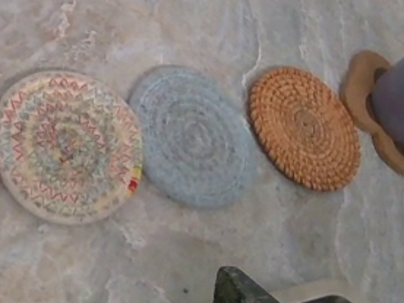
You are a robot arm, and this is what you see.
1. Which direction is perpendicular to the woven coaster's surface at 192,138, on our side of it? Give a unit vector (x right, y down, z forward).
[0.54, -0.37, -0.76]
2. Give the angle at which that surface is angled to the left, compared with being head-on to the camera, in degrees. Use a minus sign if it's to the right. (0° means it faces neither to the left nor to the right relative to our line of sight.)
-35
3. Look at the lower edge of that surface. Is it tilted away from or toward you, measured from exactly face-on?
Toward me.
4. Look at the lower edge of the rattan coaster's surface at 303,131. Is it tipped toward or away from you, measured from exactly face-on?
Toward me.
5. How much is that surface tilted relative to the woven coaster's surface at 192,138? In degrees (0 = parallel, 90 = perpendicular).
1 degree.
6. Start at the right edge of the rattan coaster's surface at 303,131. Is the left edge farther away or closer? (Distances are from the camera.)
Closer.
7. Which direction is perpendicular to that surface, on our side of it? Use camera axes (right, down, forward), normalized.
[0.55, -0.37, -0.75]
